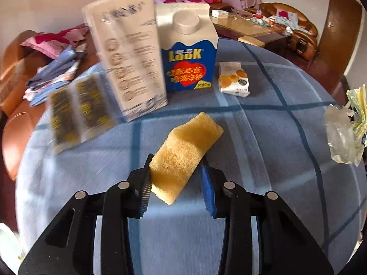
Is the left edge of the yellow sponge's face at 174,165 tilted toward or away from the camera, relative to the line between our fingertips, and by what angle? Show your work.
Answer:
Normal (right, down, forward): (-0.04, -0.22, -0.97)
Line between the fingertips: (1.00, 0.00, 0.06)
Result: away from the camera by 6°
